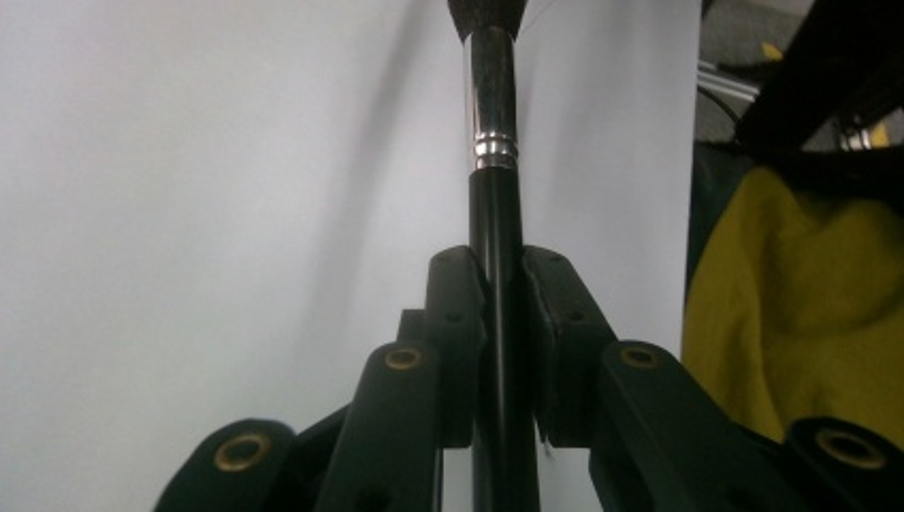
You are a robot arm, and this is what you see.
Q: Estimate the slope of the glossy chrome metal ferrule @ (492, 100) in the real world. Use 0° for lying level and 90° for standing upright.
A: 10°
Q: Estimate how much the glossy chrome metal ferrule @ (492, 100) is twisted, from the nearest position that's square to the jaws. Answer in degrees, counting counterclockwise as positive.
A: 1
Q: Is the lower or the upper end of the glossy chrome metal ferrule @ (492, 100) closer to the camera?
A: lower
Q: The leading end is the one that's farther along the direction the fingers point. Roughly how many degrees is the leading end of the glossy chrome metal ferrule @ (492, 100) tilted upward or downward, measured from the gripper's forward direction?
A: up by 59°
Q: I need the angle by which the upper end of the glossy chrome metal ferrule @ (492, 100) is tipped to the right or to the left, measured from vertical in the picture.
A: left by 2°
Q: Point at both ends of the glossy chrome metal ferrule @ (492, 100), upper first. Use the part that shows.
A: (488, 26) and (494, 168)
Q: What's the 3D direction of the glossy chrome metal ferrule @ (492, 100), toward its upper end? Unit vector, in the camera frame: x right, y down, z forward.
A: (-0.02, -0.98, 0.22)
